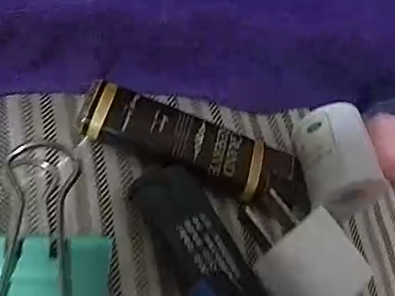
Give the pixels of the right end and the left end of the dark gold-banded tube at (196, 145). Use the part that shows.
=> (306, 189) and (83, 102)
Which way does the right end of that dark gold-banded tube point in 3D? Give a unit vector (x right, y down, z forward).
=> [0.92, 0.35, 0.16]
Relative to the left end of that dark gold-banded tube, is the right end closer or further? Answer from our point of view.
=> Further
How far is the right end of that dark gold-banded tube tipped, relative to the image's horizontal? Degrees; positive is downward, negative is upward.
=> 21
